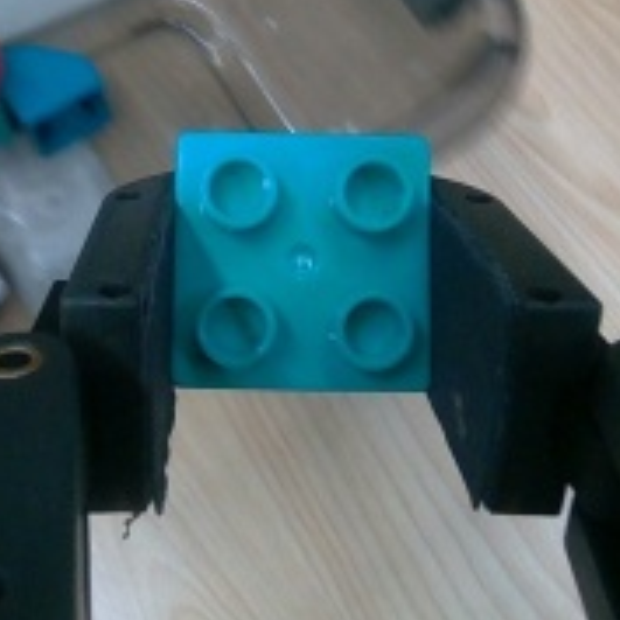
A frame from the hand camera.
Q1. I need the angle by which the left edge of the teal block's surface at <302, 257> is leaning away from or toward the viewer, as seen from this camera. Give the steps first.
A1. Normal (right, down, forward): (0.09, 0.06, -0.99)
Result: 4° toward.

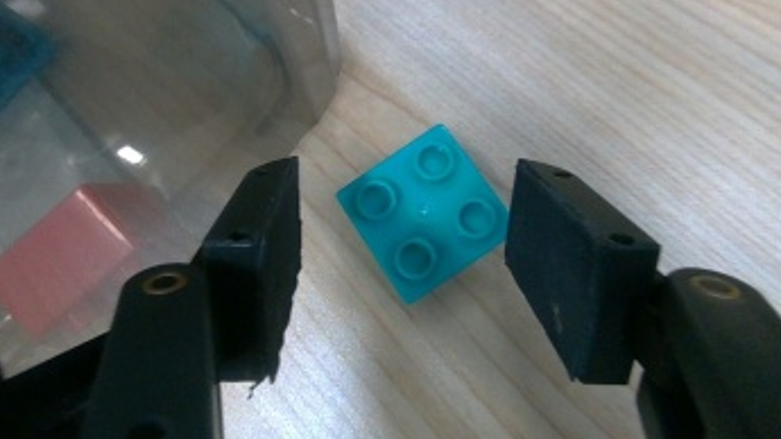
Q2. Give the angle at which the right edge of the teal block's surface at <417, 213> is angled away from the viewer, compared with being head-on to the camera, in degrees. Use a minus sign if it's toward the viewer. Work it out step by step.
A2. Normal (right, down, forward): (-0.06, 0.08, -1.00)
Result: 0

